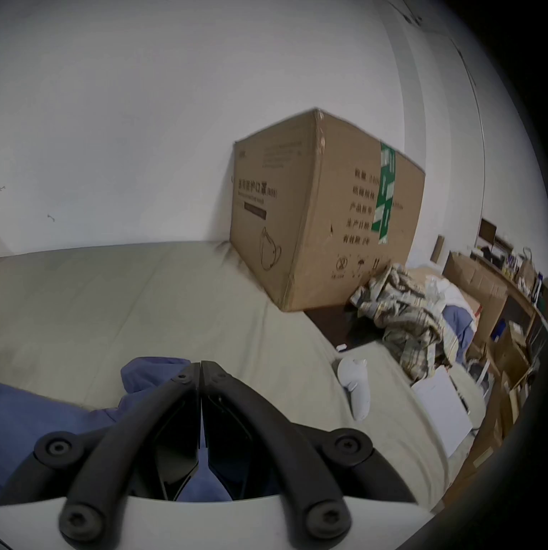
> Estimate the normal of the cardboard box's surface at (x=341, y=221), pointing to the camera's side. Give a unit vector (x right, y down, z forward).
x=0.39, y=0.47, z=-0.80
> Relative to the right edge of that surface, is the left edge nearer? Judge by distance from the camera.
yes
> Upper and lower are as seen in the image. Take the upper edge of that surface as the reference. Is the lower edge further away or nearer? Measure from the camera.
further away
